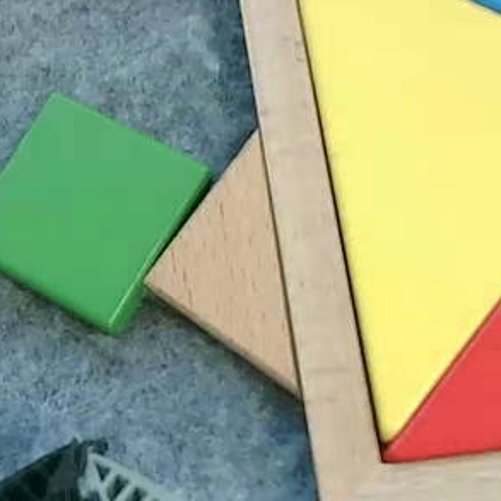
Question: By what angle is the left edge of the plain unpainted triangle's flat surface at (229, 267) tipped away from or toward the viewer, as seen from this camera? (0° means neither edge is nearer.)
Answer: away by 3°

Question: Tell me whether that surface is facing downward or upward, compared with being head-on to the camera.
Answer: up

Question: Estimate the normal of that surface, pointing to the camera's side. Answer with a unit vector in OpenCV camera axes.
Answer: x=-0.03, y=-0.29, z=-0.96

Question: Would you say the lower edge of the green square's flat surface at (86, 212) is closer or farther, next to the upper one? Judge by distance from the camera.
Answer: closer

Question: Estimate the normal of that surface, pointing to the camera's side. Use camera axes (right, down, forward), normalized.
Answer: x=-0.05, y=-0.29, z=-0.96

